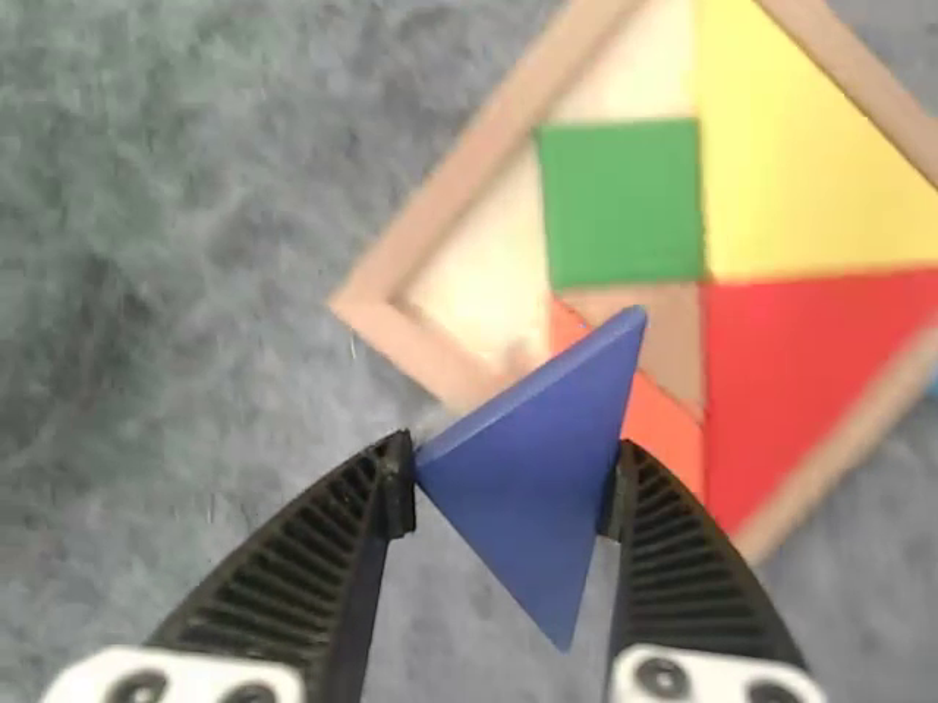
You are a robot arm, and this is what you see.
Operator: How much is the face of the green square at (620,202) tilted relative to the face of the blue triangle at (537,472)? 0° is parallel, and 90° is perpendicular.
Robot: 11°
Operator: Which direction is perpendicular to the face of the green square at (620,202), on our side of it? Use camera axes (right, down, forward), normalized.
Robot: (0.00, 0.16, -0.99)
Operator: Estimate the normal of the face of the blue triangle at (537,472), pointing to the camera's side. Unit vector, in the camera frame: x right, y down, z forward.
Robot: (0.09, 0.32, -0.94)
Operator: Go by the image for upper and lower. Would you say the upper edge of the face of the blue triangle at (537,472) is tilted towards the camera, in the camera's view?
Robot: yes
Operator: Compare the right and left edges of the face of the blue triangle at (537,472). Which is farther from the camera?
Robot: the right edge
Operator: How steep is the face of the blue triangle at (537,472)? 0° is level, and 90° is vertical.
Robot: 8°
